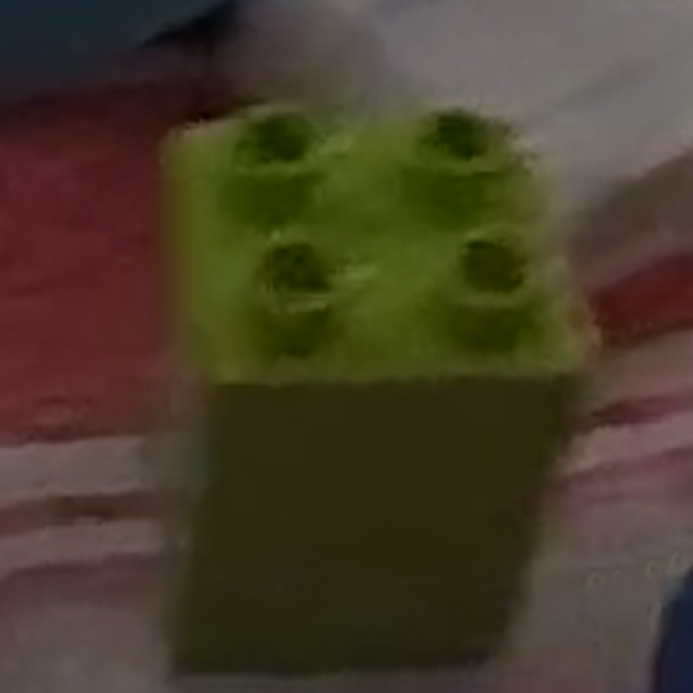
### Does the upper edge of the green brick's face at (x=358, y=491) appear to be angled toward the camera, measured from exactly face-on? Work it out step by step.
Normal (right, down, forward): [0.13, 0.69, -0.71]
Result: yes

